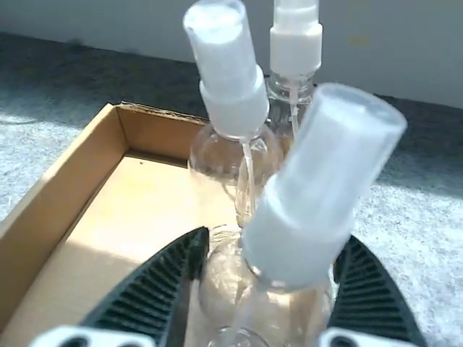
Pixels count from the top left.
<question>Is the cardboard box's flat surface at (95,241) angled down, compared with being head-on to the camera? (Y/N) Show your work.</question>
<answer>Normal (right, down, forward): (0.08, -0.66, -0.75)
Result: N</answer>
